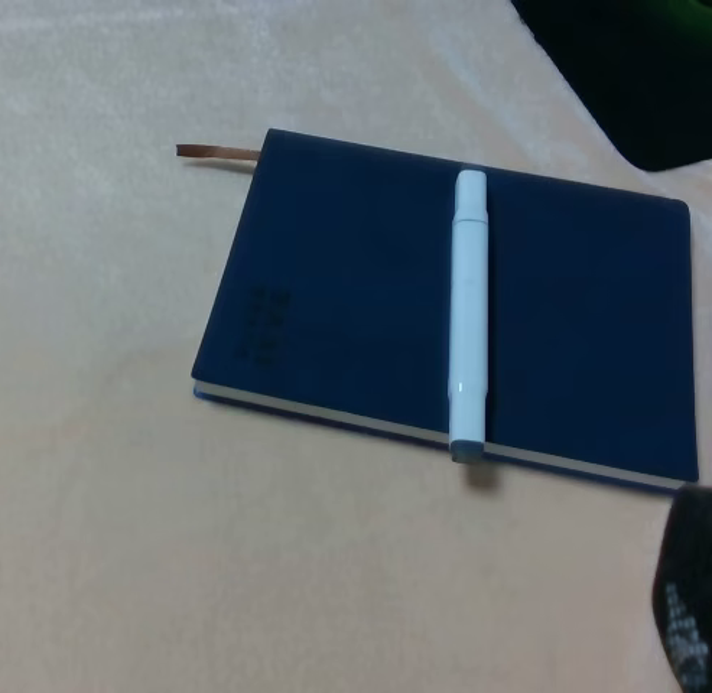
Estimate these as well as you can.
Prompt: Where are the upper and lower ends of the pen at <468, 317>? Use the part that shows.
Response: <471, 170> and <466, 461>

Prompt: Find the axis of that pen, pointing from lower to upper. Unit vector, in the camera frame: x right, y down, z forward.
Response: (0.08, -0.85, 0.53)

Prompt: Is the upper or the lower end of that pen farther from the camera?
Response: upper

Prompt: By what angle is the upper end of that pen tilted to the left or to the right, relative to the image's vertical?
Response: 1 deg right

